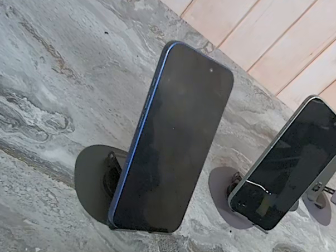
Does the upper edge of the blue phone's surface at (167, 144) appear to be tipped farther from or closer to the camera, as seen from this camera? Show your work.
Normal (right, down, forward): [0.45, 0.27, -0.85]
Result: Closer.
